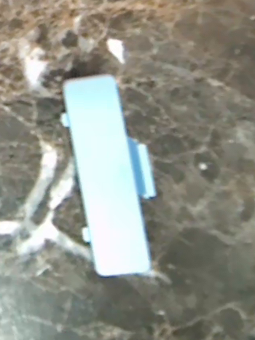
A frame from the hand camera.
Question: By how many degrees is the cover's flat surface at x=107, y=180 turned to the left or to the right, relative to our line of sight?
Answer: To the right by 13°.

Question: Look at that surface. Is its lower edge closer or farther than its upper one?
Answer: Farther.

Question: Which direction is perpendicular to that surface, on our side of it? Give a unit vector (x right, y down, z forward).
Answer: (0.25, 0.30, -0.92)

